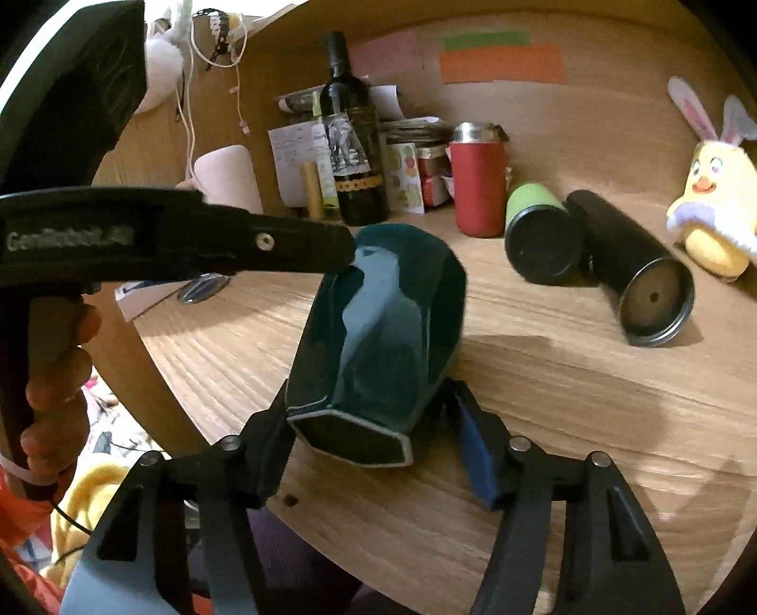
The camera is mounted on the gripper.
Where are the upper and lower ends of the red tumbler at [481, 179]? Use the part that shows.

[475, 122] and [483, 237]

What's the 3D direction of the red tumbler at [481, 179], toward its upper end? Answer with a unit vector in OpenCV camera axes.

(-0.15, -0.85, -0.51)

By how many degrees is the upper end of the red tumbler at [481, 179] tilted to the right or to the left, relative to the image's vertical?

4° left

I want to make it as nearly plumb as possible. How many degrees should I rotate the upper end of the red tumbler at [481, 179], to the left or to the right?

turn it 1° right

